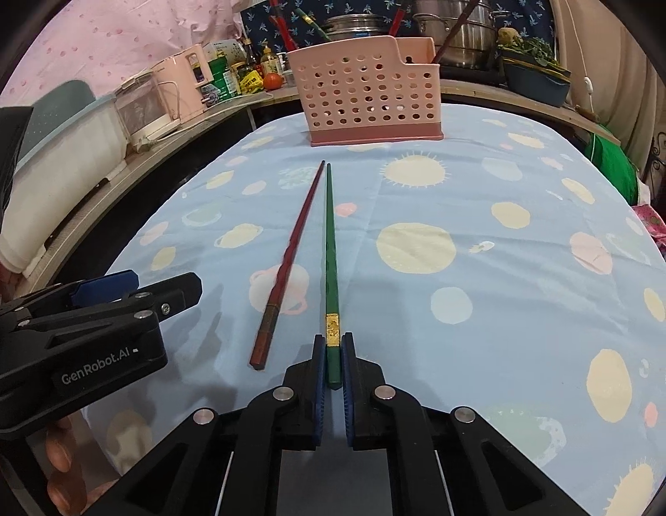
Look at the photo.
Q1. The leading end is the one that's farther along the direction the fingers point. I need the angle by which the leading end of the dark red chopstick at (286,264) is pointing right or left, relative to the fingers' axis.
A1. right by 8 degrees

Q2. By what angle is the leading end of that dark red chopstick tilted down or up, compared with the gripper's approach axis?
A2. up by 36 degrees

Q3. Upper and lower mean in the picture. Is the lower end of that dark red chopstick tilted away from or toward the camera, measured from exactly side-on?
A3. toward

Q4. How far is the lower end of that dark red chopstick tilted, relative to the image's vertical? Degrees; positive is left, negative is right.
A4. 18

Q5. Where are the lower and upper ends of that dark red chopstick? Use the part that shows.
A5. (255,369) and (323,161)

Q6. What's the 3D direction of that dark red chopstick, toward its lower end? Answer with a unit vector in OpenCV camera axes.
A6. [-0.12, 0.71, -0.69]

